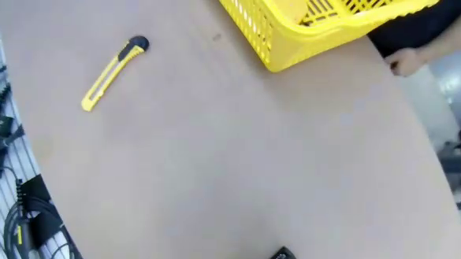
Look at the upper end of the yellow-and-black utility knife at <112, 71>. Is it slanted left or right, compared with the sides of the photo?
Right.
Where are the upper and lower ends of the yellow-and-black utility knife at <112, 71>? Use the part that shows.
<143, 35> and <83, 108>
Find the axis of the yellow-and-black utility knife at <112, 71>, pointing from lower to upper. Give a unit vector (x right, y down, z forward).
(0.62, -0.77, 0.13)
